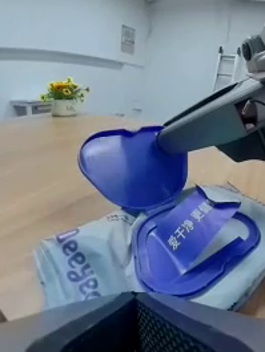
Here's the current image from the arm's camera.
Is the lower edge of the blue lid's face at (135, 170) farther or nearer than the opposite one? nearer
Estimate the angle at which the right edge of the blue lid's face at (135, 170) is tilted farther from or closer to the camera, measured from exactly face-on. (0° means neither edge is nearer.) farther from the camera by 12°
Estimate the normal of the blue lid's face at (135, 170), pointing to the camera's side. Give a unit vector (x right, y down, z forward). x=0.18, y=-0.36, z=-0.91
